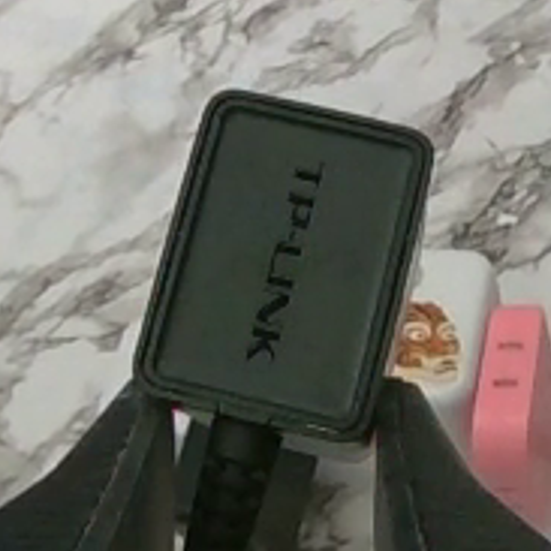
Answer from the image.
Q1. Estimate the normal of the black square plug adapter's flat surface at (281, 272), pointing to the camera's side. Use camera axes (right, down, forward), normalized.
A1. [-0.06, -0.27, -0.96]

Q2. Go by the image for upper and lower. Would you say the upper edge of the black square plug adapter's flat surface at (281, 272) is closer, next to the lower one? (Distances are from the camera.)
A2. no

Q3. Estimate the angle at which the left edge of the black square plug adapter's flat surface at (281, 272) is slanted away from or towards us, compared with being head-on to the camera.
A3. away from us by 3°

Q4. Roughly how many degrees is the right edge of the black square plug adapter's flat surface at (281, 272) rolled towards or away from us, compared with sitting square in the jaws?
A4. towards us by 1°

